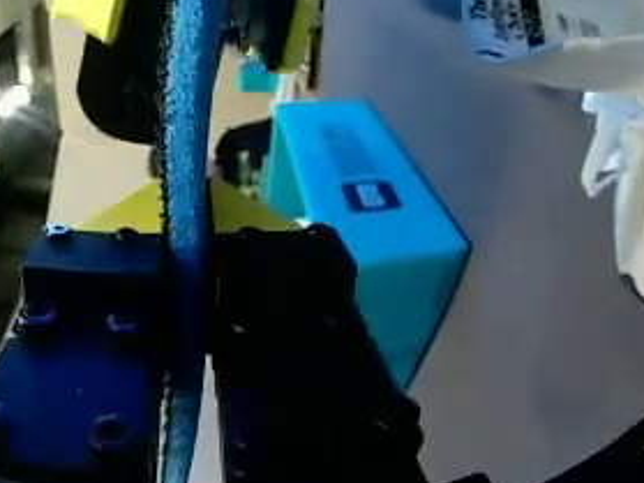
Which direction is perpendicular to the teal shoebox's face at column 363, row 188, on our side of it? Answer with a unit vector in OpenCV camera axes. x=0.12, y=-0.78, z=-0.62
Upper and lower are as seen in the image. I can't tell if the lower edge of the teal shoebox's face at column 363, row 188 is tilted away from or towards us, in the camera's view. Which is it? towards us
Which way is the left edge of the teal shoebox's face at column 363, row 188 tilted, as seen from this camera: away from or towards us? towards us
